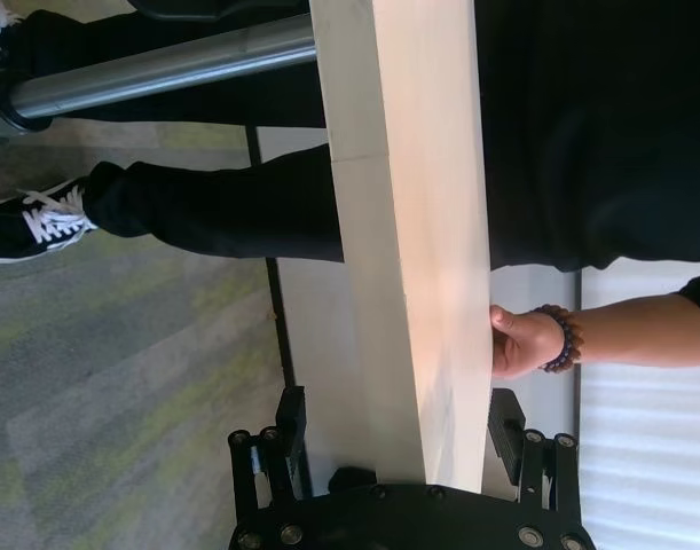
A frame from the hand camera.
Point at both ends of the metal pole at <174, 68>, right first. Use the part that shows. <313, 37> and <10, 103>
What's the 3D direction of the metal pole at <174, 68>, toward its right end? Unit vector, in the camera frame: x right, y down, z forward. (0.94, -0.04, -0.33)
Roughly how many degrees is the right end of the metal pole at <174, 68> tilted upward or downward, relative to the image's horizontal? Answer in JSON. {"direction": "up", "degrees": 12}
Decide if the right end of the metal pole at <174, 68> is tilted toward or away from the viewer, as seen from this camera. Toward.
